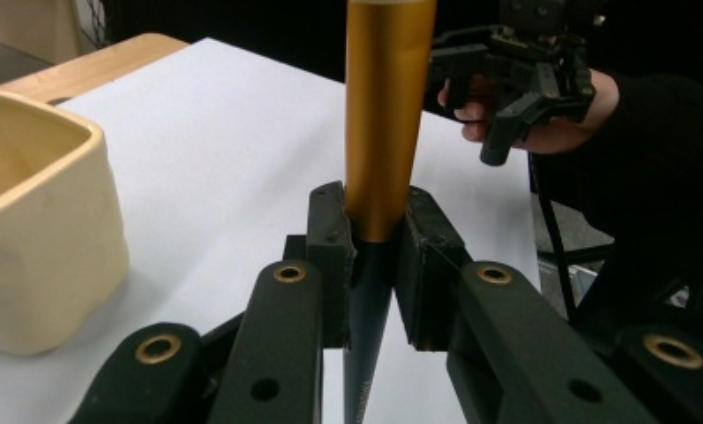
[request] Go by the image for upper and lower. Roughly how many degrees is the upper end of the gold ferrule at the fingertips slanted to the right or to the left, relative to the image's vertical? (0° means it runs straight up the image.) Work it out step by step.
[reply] Ends: upper (389, 0); lower (375, 241)
Result: 3° right
